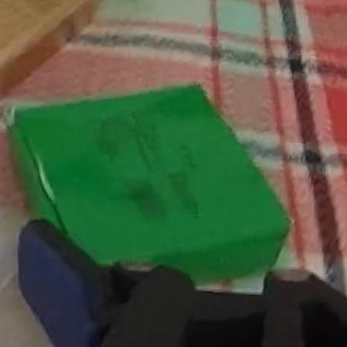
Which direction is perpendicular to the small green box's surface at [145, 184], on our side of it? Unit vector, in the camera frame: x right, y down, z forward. [0.21, -0.70, -0.68]
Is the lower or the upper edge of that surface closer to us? Lower
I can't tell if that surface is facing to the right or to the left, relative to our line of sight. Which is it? Right
